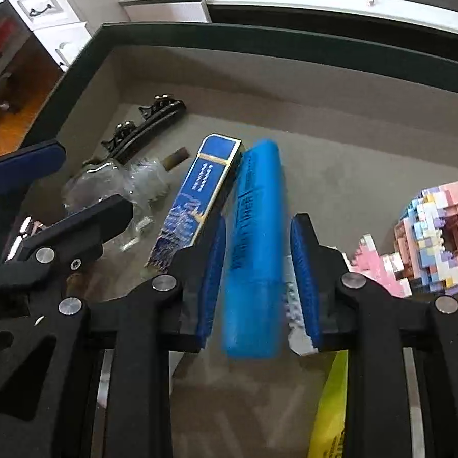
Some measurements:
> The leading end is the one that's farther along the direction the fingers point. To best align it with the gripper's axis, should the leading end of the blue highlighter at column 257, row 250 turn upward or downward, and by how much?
turn it down by 37°
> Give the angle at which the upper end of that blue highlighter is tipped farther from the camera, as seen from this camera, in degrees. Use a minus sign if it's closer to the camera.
21
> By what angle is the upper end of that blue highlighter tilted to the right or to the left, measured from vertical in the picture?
right by 3°
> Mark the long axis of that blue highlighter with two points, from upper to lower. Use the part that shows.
column 263, row 140 and column 251, row 359
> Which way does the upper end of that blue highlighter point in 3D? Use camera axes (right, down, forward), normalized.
[0.09, -0.92, 0.38]
